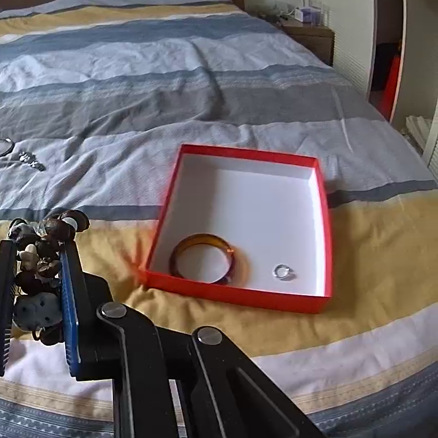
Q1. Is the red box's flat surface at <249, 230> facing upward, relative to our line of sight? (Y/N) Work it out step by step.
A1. Normal (right, down, forward): [0.12, -0.64, -0.76]
Result: Y

